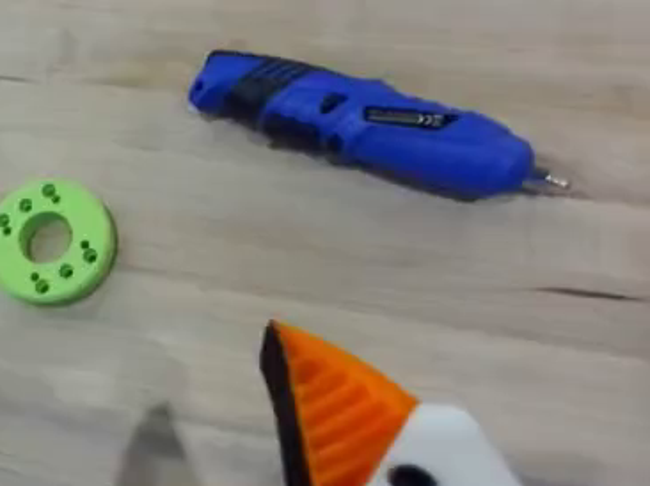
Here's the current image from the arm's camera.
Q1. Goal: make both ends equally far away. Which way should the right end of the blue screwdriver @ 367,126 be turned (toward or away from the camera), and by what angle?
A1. turn it away from the camera by 4°

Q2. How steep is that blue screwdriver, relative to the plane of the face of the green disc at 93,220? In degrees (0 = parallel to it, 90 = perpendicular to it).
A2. 1°

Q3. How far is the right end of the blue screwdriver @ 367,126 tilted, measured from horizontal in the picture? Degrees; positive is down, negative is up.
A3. 17

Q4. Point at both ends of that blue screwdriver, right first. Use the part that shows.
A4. 567,189 and 195,73

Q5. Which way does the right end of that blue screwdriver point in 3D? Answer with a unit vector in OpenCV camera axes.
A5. (0.92, 0.38, -0.05)

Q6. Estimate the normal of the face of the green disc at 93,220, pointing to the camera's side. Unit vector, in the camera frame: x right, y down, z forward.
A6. (0.10, -0.30, -0.95)

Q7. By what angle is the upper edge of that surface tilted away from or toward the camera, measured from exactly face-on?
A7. away by 20°

